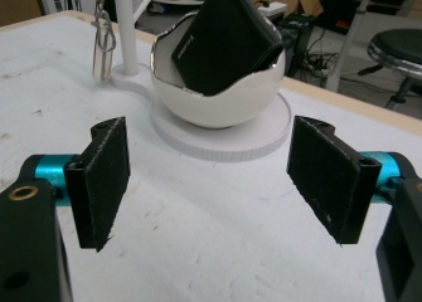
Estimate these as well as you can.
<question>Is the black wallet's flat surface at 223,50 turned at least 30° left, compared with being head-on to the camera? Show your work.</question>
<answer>Normal (right, down, forward): [-0.69, 0.10, -0.71]
Result: yes</answer>
